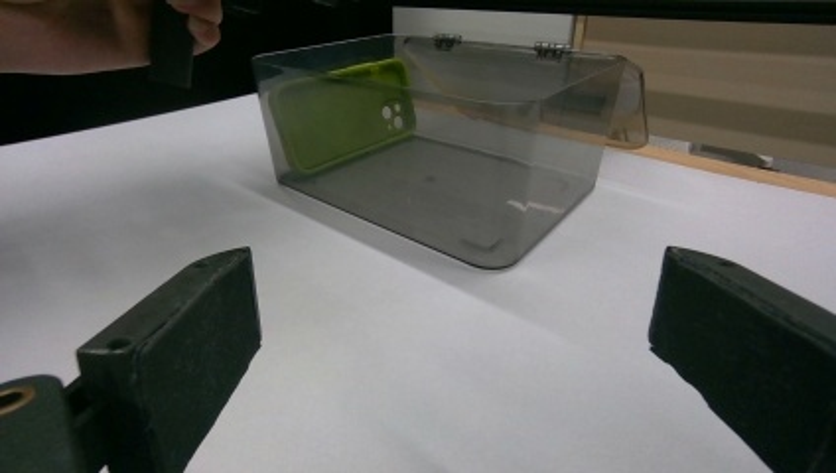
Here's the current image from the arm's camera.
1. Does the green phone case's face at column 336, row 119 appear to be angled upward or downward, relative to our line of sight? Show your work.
Normal (right, down, forward): [-0.63, 0.43, -0.65]
Result: down
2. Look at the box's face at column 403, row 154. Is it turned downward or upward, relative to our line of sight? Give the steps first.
Normal (right, down, forward): [-0.62, 0.44, -0.65]
Result: down
